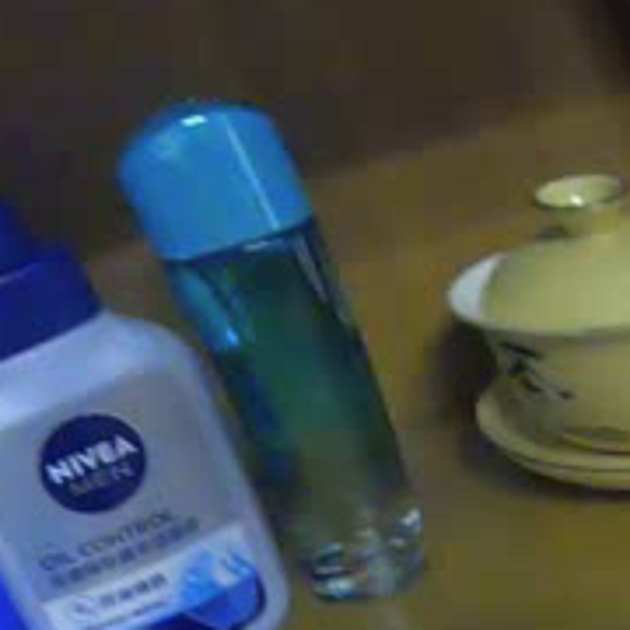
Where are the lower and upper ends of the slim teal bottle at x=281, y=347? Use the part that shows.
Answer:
x=367, y=597 and x=173, y=106
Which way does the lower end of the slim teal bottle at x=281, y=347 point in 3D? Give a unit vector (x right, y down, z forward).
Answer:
(0.27, 0.90, 0.34)
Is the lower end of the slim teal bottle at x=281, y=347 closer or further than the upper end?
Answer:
further
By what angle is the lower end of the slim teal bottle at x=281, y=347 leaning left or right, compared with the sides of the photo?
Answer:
22° right
